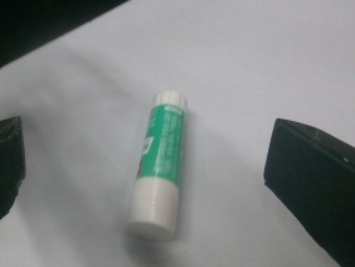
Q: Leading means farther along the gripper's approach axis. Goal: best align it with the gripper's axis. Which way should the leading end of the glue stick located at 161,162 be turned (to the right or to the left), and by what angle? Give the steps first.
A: Ends: upper 170,91; lower 151,239
Axis, lower to upper (right, down, forward): x=0.08, y=-0.79, z=0.61
Fingers: x=-0.21, y=-0.37, z=0.91
Result: Turn it to the left by 14 degrees.
